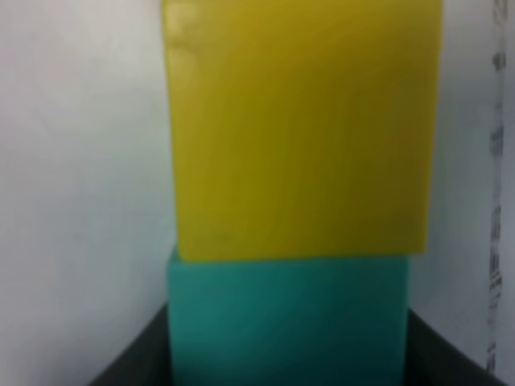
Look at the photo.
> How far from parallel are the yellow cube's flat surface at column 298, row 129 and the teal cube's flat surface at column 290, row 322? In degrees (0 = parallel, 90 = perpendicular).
1°
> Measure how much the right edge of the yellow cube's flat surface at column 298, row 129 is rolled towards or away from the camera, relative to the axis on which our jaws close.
0°
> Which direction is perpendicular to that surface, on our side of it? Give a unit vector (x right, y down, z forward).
x=0.01, y=0.25, z=-0.97
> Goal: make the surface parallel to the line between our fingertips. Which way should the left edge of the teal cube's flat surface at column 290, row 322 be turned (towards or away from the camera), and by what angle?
0°
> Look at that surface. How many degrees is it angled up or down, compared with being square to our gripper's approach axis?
8° up
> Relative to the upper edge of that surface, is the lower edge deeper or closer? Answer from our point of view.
Deeper
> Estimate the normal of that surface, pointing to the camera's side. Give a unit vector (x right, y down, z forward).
x=0.01, y=0.25, z=-0.97
